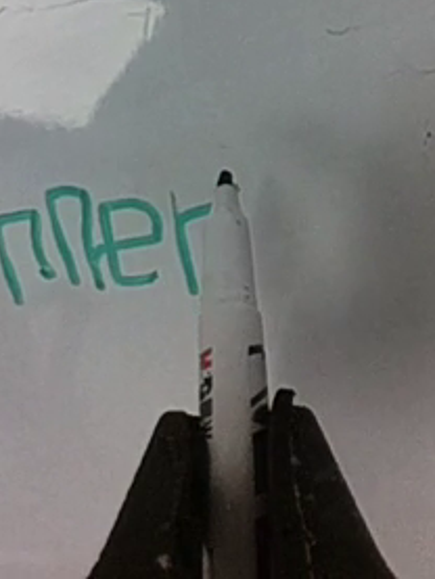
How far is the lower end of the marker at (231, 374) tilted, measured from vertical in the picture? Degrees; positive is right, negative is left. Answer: 1
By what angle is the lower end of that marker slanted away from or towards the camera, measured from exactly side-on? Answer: towards by 51°
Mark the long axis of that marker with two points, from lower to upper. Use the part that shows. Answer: (233, 578) and (229, 170)
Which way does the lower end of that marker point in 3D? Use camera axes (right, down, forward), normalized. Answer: [-0.01, 0.61, -0.79]
